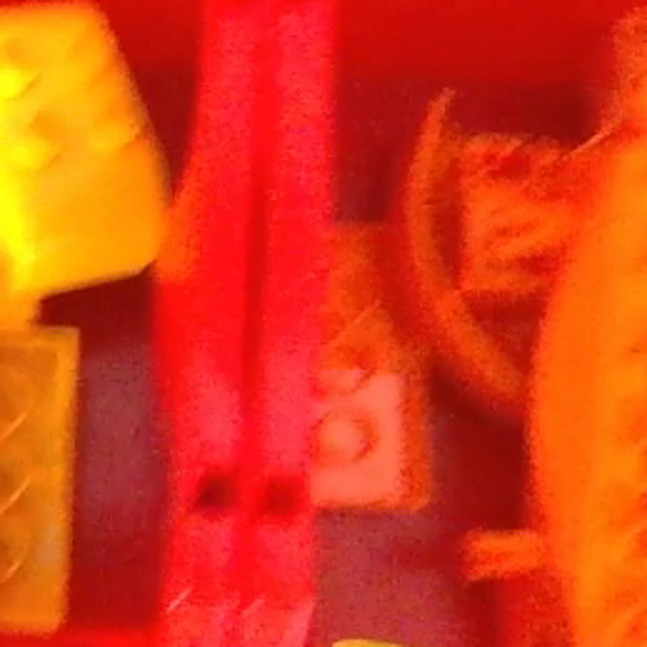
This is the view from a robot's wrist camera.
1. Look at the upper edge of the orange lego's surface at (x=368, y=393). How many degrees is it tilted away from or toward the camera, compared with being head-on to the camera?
5 deg away from the camera
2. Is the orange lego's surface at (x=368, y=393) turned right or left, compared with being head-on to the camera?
right
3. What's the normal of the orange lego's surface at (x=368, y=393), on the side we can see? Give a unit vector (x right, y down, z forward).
x=0.25, y=-0.16, z=-0.96
